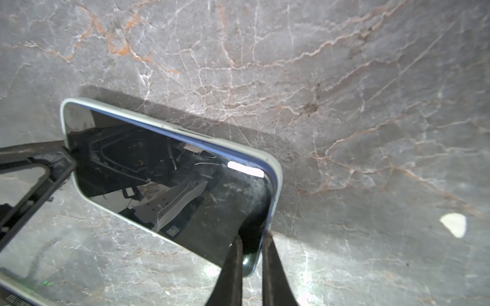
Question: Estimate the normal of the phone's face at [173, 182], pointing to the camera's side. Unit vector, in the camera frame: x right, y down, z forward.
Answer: [-0.32, 0.28, -0.91]

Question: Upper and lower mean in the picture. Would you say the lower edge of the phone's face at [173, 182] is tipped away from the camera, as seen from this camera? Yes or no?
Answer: Yes

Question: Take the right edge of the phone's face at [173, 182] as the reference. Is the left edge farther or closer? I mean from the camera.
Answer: Farther

